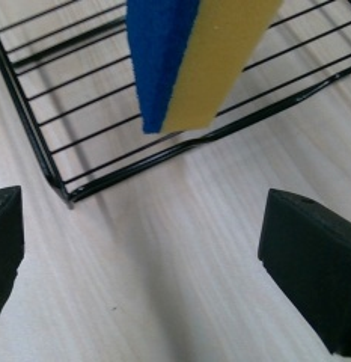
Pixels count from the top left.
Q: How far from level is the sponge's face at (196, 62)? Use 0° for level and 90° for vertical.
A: 89°.
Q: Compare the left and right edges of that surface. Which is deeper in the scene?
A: Right.
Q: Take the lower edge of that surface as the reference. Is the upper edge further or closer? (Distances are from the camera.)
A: Closer.
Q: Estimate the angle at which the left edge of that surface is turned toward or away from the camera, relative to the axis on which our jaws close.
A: 6° toward.
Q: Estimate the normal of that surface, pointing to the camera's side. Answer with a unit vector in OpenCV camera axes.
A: [0.17, 0.94, -0.31]
